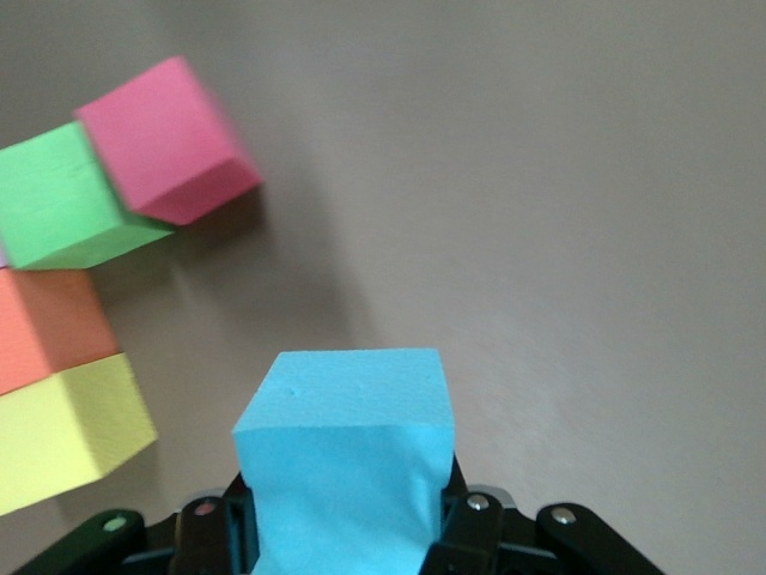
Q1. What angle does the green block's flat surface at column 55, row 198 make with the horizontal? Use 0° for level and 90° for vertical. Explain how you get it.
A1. Normal (right, down, forward): [0.03, 0.05, -1.00]
Up: [0.01, 0.02, -1.00]
Result: 2°

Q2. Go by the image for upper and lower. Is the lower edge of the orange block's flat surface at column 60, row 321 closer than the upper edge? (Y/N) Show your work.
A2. Normal (right, down, forward): [0.93, -0.35, -0.05]
Result: Y

